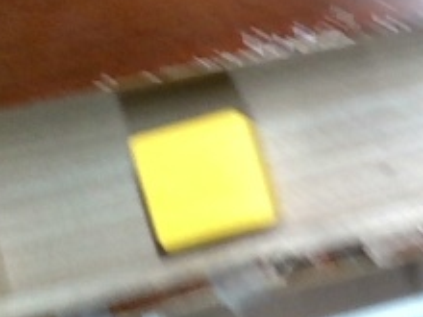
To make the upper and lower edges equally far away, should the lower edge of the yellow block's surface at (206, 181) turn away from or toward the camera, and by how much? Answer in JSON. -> {"turn": "away", "degrees": 4}
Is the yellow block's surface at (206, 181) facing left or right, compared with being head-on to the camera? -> Left.
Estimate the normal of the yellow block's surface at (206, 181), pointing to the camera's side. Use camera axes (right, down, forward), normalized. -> (-0.15, -0.10, -0.98)
